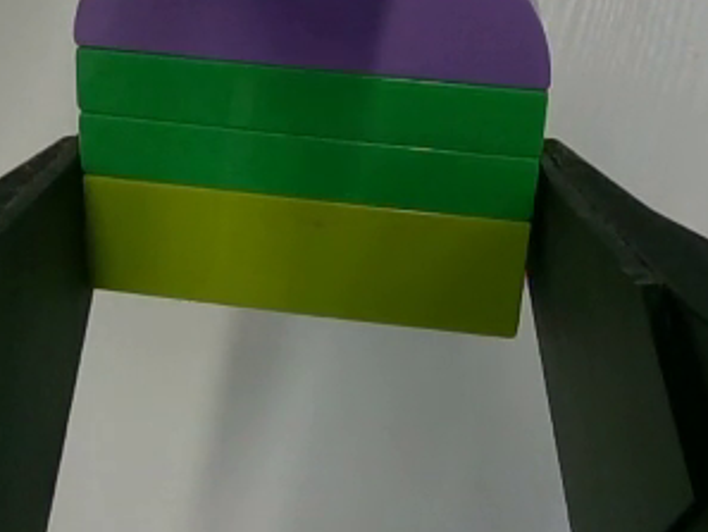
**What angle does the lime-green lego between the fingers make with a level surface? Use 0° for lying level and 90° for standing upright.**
1°

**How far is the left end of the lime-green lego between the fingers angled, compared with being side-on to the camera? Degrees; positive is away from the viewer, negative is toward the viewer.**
6

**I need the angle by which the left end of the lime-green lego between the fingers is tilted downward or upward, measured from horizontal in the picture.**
8° up

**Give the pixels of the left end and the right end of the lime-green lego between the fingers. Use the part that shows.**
column 77, row 227 and column 523, row 289

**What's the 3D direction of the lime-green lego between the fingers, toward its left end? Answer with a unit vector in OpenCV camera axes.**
(-0.99, -0.13, 0.04)

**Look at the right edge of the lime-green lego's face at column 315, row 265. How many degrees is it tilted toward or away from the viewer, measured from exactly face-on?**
10° toward

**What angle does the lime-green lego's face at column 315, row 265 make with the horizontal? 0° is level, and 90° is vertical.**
23°

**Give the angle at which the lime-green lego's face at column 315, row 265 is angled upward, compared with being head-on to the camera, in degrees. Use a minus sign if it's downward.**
-35

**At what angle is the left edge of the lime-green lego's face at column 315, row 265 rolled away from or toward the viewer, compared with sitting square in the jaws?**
6° away

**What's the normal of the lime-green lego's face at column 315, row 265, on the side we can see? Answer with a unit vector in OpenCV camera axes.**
(-0.11, 0.57, -0.82)

